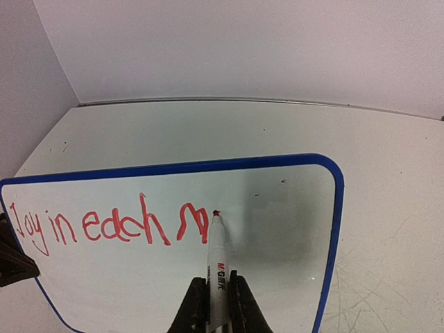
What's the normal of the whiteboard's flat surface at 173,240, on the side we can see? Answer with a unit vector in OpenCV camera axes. (-0.11, 0.28, -0.96)
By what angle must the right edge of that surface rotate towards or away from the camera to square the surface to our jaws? turn it 7° away from the camera
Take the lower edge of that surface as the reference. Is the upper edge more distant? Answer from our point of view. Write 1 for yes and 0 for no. 0
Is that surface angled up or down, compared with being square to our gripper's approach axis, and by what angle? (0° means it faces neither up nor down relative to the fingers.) 10° up
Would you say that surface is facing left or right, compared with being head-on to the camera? left
